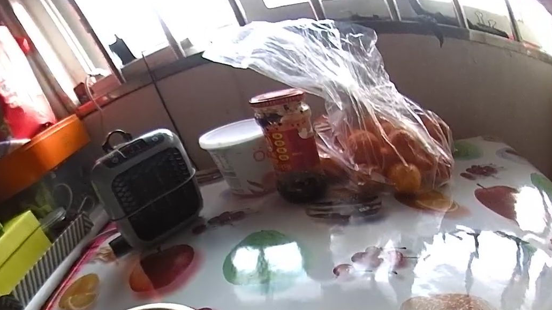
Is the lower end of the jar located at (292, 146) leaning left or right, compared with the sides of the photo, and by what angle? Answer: right by 14°
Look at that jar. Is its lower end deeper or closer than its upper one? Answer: deeper
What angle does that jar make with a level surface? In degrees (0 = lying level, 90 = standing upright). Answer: 88°
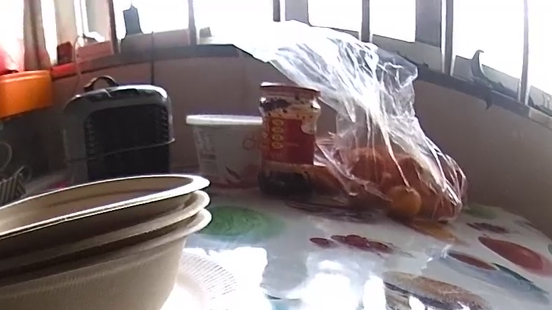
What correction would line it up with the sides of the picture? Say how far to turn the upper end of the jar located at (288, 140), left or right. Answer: turn it left by 5°
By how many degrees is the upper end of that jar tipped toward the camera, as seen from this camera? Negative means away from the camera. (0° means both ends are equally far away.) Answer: 6
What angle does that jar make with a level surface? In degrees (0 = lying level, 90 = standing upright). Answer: 87°
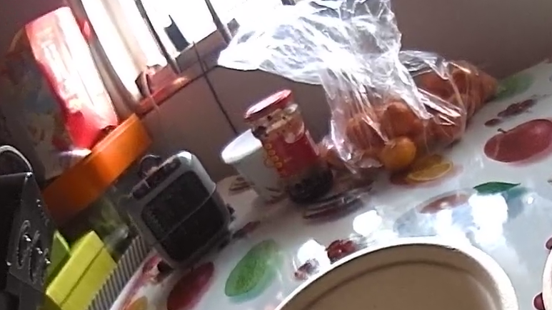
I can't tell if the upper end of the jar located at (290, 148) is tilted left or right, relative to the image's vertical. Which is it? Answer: left
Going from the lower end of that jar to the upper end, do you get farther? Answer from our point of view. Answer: no
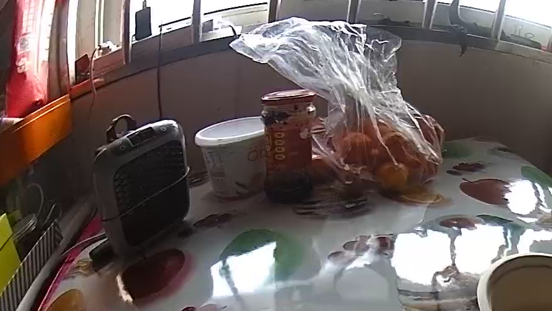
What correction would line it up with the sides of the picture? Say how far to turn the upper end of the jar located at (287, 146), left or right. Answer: 0°
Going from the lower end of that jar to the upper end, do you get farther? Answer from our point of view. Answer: no
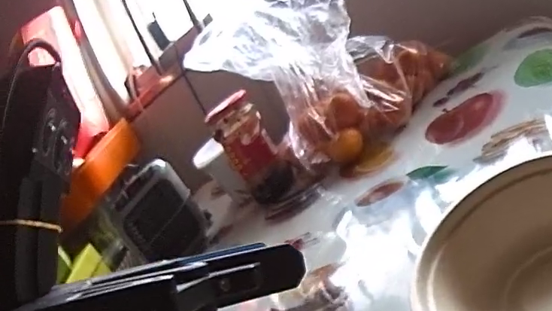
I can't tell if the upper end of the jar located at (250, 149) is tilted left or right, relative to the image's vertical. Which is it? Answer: left
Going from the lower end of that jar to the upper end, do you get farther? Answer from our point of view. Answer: no
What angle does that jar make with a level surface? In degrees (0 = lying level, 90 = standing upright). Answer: 82°
